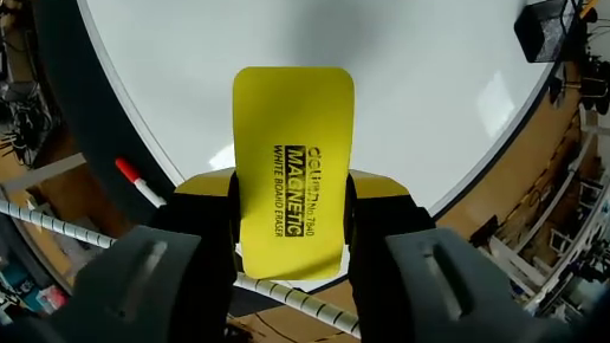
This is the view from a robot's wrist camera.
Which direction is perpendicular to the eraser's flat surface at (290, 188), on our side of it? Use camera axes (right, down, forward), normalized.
x=0.04, y=0.38, z=-0.92
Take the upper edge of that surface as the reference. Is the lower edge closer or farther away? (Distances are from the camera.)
Farther away
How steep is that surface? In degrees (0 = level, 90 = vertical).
1 degree
